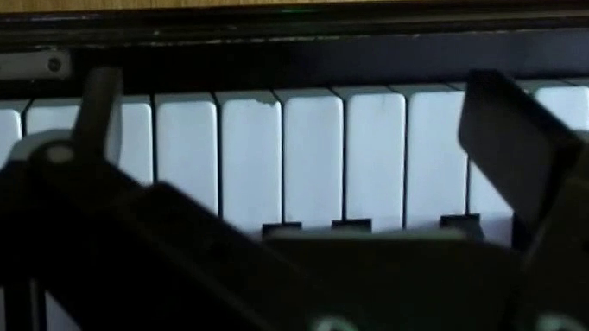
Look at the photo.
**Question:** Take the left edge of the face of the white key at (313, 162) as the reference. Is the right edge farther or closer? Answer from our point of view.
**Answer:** farther

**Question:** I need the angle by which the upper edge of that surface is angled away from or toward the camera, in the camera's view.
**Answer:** toward by 19°

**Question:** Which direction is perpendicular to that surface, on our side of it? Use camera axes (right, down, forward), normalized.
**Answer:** [0.23, 0.33, -0.92]

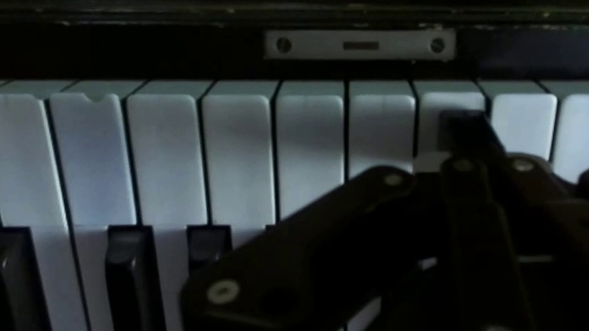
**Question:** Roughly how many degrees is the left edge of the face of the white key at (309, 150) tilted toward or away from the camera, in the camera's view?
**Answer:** away by 3°

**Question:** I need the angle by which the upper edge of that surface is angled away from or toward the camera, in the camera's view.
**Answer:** toward by 24°

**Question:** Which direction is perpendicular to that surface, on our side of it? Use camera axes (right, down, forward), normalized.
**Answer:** [-0.08, 0.43, -0.90]

